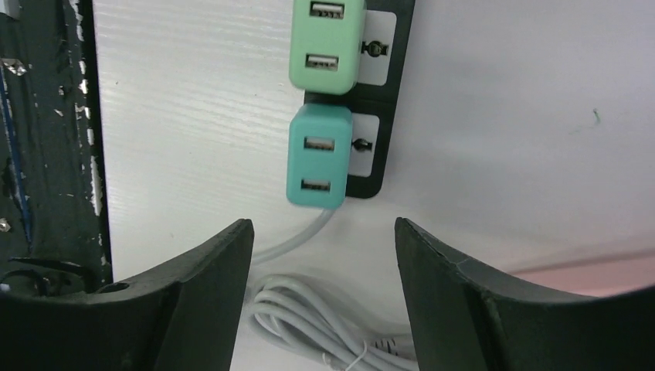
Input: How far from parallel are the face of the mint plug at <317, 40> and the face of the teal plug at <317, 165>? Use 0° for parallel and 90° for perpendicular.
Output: 2°
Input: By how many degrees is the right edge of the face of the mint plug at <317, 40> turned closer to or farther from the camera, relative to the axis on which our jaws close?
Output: Closer by 7°
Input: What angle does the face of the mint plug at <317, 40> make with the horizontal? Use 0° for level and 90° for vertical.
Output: 0°
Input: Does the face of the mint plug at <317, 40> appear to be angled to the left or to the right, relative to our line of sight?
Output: Left
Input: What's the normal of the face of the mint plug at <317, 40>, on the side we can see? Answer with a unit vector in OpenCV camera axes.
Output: (-0.12, 0.34, -0.93)
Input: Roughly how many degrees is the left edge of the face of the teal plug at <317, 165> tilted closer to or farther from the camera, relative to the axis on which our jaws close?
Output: Farther by 5°
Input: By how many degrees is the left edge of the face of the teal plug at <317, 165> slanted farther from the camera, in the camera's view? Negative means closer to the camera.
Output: 7
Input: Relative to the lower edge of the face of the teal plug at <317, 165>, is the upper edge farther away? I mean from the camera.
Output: No
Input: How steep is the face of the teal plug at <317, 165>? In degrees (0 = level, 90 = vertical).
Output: 2°
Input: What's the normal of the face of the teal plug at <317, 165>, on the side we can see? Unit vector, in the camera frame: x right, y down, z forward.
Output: (-0.08, 0.35, -0.93)
